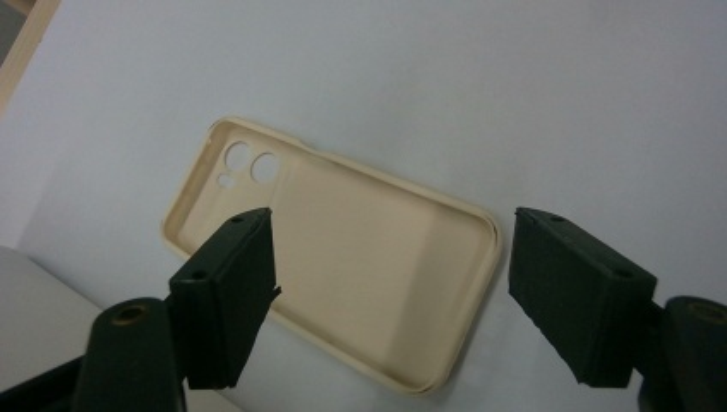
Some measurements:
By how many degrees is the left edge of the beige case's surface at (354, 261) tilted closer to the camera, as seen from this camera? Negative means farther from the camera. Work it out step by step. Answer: Normal (right, down, forward): [-0.32, -0.26, -0.91]
Result: -20
